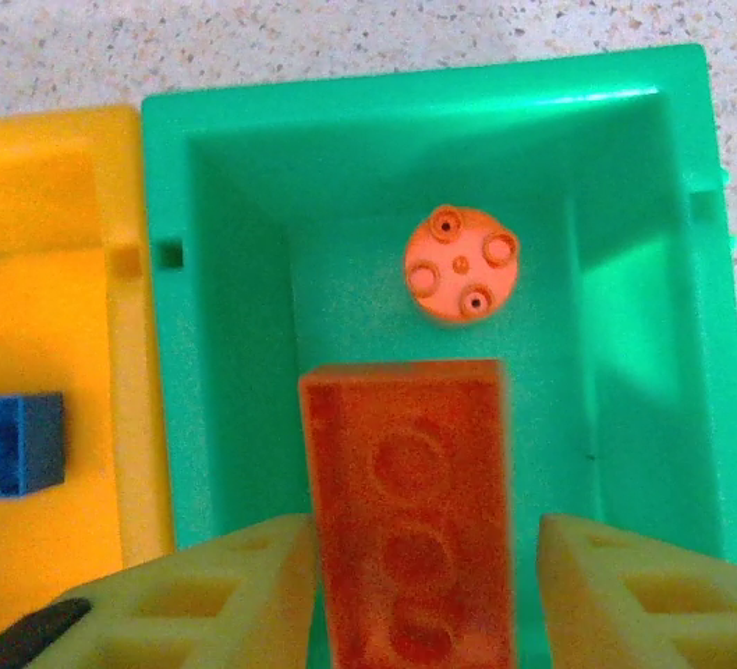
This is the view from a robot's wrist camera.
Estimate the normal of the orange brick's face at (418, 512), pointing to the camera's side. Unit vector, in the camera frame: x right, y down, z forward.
[-0.11, 0.15, -0.98]

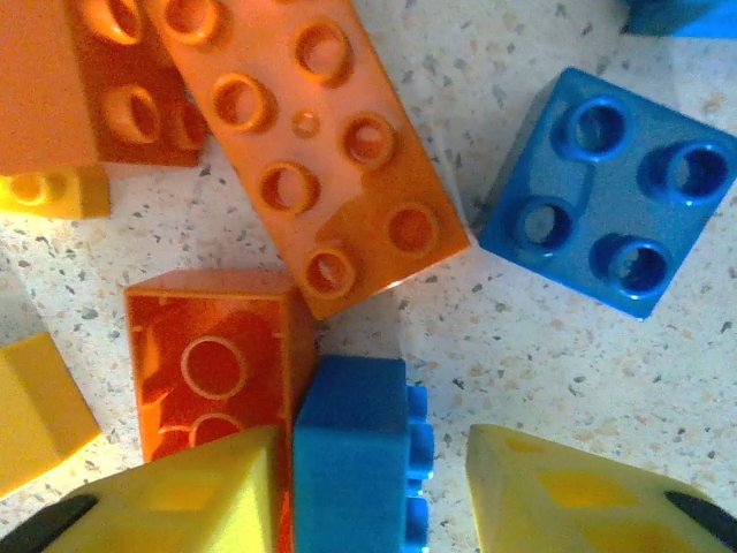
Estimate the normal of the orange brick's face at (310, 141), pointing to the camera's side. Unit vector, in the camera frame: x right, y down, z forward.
[-0.14, 0.20, -0.97]

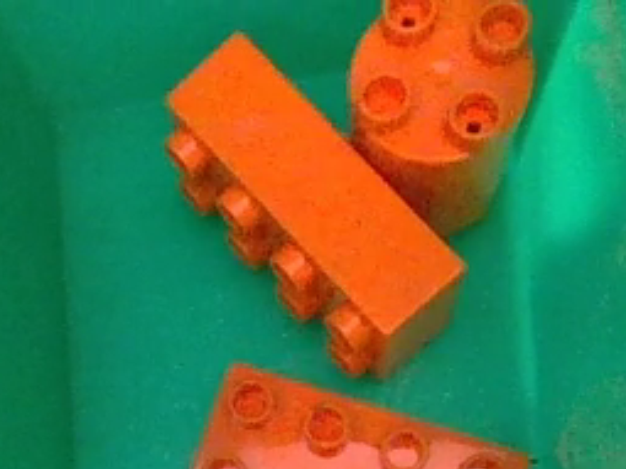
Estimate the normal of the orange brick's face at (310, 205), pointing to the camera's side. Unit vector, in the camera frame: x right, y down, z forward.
[-0.08, -0.36, -0.93]

